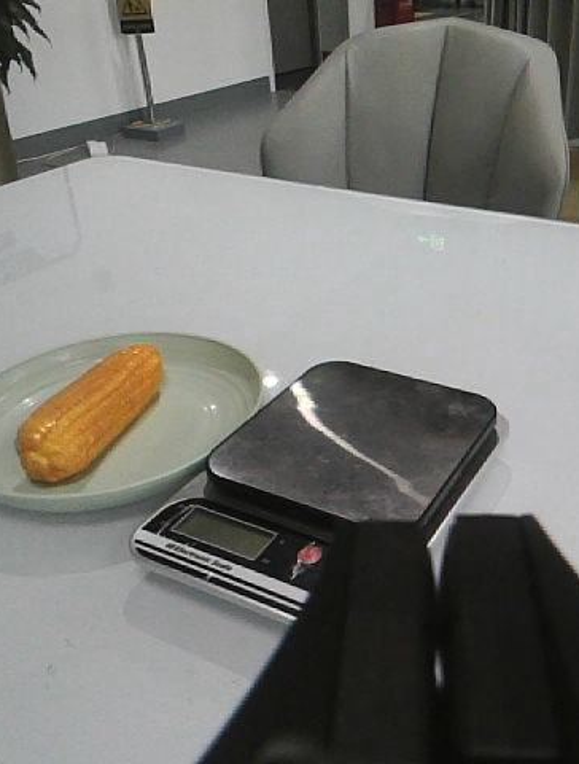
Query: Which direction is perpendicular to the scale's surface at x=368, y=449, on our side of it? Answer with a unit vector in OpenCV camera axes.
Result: (-0.08, -0.85, -0.51)
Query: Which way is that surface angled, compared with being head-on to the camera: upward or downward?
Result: up
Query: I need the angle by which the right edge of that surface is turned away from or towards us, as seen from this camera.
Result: towards by 3 degrees
